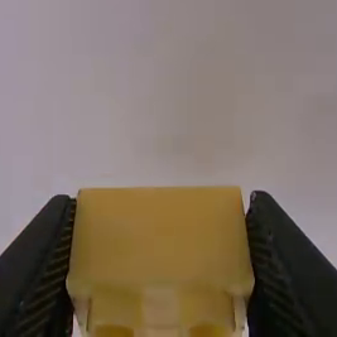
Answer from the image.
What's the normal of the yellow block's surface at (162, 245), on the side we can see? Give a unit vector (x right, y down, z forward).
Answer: [-0.01, -0.53, -0.85]
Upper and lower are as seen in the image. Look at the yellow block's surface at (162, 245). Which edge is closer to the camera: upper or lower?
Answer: lower
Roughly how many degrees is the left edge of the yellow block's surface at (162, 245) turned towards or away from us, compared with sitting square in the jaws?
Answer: away by 1°
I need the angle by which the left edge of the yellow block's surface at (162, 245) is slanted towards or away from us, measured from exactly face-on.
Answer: away by 1°
